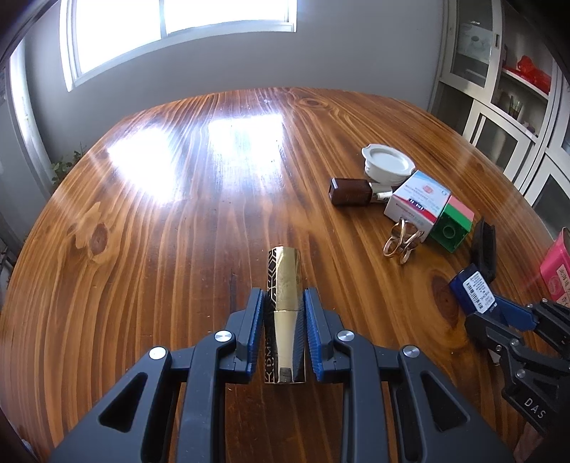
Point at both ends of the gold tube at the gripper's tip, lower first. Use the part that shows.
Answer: [283, 383] and [285, 246]
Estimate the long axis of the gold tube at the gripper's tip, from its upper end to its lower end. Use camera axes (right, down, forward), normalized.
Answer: [-0.01, 0.79, -0.62]
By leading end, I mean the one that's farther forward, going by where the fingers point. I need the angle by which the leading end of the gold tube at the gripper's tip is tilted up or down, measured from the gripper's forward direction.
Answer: up by 38 degrees
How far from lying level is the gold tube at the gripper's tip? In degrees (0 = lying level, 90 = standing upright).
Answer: 3 degrees
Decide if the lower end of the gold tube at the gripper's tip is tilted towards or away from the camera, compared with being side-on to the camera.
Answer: towards
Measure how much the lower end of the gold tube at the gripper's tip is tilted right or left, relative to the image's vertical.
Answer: left by 1 degree
